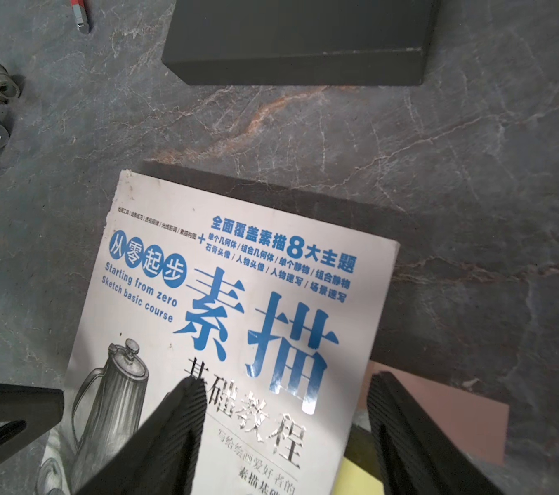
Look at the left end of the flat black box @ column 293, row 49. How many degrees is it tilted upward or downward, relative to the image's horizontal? 0 degrees
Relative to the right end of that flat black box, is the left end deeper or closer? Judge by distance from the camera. deeper
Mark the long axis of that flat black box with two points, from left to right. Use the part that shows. column 159, row 49 and column 430, row 49
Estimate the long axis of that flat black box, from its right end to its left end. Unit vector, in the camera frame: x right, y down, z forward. (-0.87, -0.26, 0.41)
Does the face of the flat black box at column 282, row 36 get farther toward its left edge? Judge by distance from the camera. yes
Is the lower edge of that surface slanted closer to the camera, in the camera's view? yes
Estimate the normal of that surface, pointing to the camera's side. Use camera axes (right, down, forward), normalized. (-0.42, -0.11, -0.90)
